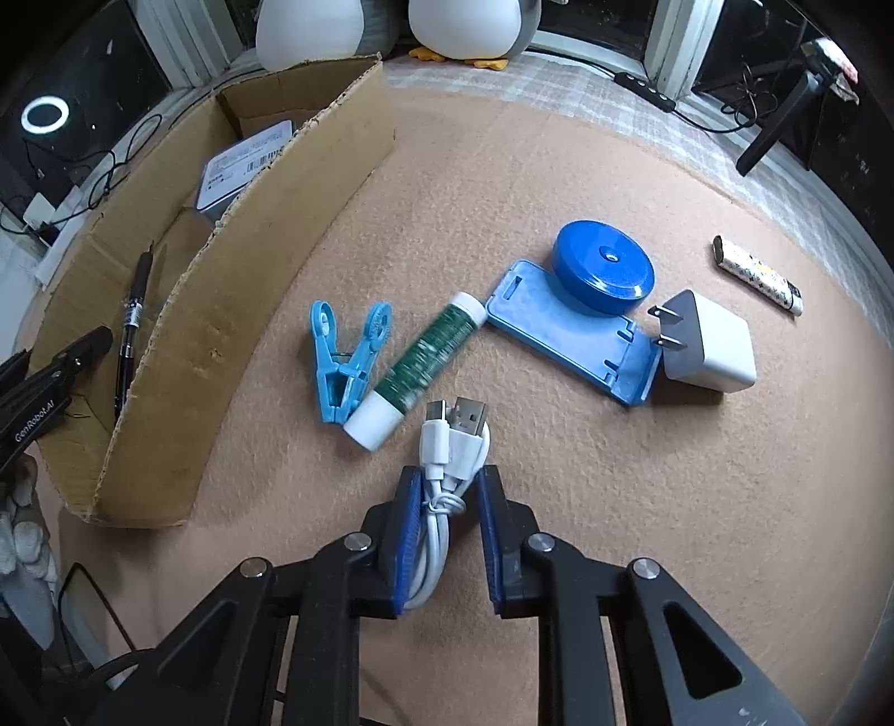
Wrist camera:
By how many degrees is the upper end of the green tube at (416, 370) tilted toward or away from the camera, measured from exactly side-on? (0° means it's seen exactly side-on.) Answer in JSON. {"direction": "away", "degrees": 9}
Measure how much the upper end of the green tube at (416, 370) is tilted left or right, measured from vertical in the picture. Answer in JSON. {"direction": "right", "degrees": 40}
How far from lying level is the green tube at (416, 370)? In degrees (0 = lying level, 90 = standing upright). 1°
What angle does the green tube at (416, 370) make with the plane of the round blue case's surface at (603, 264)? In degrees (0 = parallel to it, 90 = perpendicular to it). 7°
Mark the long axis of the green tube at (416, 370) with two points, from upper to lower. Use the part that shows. (476, 299) and (357, 443)
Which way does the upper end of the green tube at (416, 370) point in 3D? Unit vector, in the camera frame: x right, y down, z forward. [0.62, -0.76, 0.21]
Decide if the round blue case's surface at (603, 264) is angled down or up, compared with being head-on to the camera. up
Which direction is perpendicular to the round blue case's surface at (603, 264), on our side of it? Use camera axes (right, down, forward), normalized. [0.01, -0.40, -0.92]
